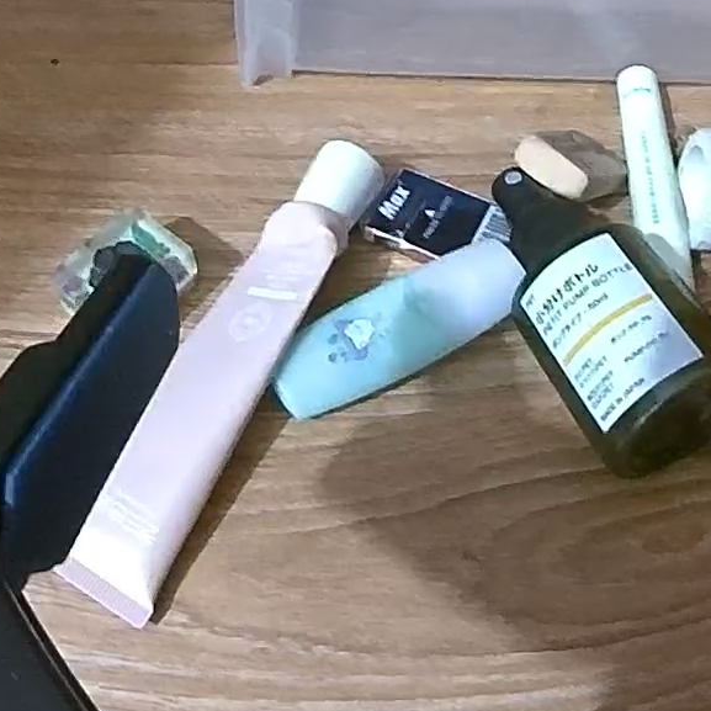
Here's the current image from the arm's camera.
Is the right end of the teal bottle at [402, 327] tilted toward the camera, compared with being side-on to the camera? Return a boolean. false
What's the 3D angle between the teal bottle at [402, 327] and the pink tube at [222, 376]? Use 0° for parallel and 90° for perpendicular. 34°
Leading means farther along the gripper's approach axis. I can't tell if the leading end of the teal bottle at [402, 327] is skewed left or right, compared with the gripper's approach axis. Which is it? right
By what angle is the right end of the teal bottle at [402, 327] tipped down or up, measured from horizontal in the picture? 30° up
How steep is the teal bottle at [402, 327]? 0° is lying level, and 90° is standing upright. 6°
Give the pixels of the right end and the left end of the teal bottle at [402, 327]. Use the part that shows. [528, 253] and [274, 397]
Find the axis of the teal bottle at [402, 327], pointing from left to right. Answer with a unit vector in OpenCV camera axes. [0.86, -0.49, 0.15]
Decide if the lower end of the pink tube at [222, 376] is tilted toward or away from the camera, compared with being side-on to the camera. toward
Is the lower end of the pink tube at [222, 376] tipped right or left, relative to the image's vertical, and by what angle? 30° left
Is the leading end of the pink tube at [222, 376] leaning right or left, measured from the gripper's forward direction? right
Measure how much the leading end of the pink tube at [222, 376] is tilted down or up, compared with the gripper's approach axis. 26° up
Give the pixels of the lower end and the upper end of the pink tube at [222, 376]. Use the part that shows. [94, 603] and [359, 146]
